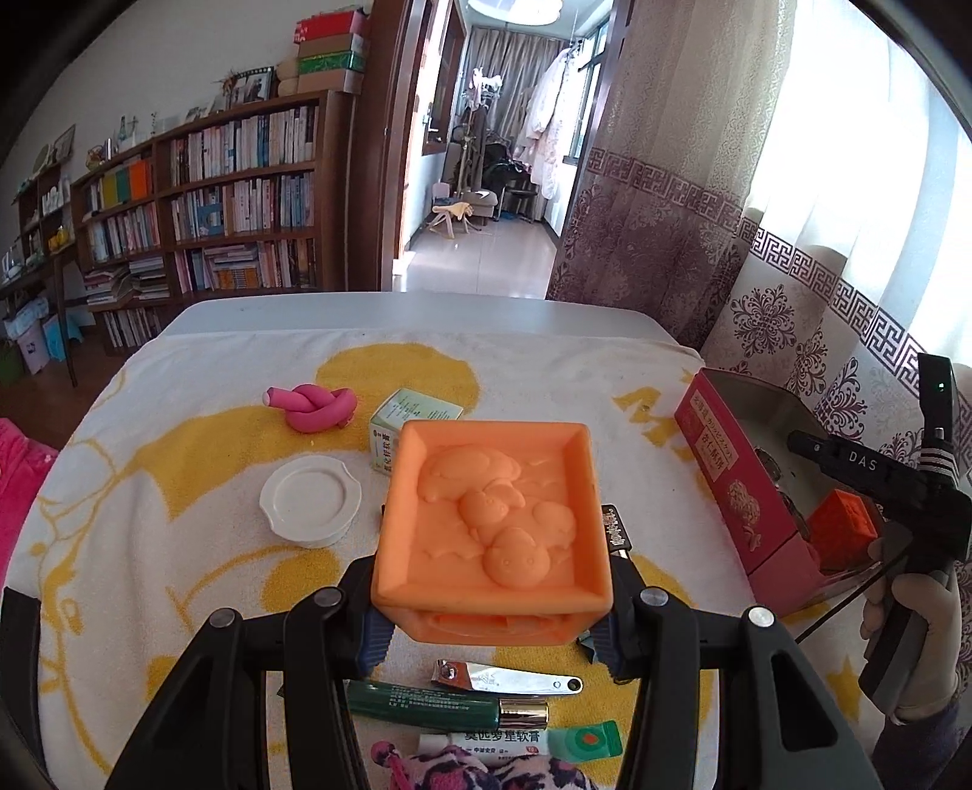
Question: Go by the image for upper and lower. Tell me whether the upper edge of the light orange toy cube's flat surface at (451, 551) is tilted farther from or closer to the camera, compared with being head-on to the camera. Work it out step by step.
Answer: Normal (right, down, forward): (0.01, -0.73, -0.69)
Result: farther

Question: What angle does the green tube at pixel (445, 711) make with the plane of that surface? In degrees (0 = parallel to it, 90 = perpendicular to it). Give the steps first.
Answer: Ends: right (547, 715); left (344, 693)
Axis, left to right (right, down, forward): (0.99, 0.15, 0.04)
Other normal: (0.01, -0.73, -0.69)
Result: 7°

